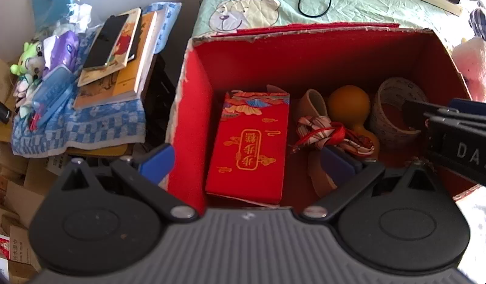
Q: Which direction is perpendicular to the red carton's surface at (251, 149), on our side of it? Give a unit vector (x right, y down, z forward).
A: (-0.15, -0.37, -0.91)
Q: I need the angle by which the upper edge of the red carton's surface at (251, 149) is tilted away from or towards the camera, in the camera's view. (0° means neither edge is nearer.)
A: 20° away from the camera
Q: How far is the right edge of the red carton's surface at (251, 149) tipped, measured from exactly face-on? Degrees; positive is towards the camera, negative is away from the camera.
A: 7
